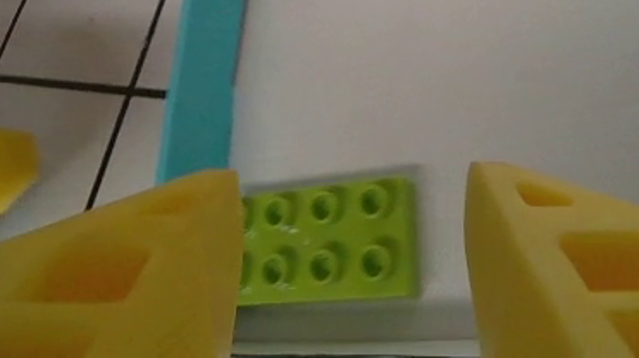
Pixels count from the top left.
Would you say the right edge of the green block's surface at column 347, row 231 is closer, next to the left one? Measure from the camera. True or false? true
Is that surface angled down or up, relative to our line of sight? up
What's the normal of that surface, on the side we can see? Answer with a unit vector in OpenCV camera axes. (-0.45, -0.24, -0.86)
